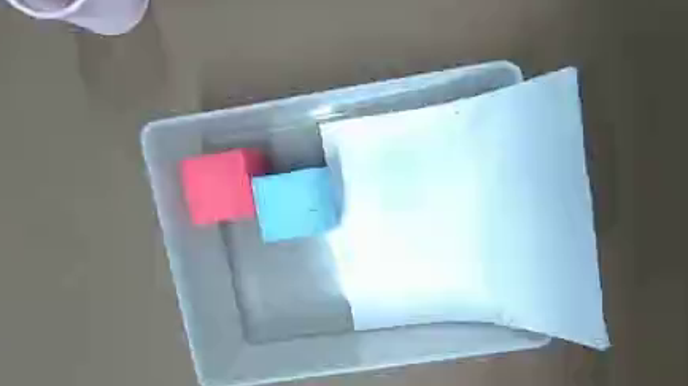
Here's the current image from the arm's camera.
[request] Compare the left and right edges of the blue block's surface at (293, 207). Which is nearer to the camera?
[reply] The right edge
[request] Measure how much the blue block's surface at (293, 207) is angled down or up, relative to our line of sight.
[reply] Down by 4°
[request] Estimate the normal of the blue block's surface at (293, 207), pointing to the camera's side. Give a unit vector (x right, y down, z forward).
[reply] (-0.14, 0.04, -0.99)
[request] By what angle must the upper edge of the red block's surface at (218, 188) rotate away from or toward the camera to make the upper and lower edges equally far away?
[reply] Turn it away from the camera by 3°
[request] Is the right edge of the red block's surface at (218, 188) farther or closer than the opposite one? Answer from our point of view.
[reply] Closer
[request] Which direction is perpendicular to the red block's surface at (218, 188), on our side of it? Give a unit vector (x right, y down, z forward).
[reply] (-0.15, 0.05, -0.99)
